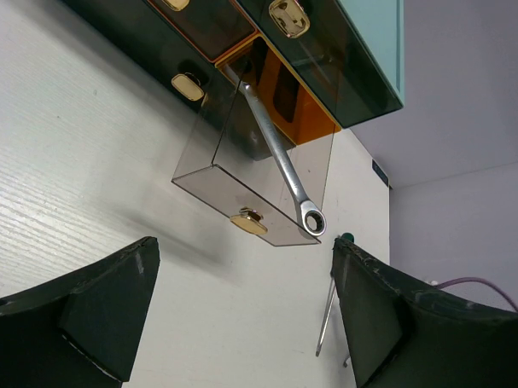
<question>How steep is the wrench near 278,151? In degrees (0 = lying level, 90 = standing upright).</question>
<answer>13 degrees</answer>
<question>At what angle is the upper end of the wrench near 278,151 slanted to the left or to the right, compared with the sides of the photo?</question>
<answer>Left by 26 degrees</answer>
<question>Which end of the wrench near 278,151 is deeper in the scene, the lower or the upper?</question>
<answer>Upper</answer>
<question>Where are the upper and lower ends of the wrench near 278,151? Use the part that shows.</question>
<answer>235,61 and 318,236</answer>
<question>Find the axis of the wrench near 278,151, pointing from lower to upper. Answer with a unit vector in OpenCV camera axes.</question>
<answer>(-0.41, -0.90, 0.15)</answer>
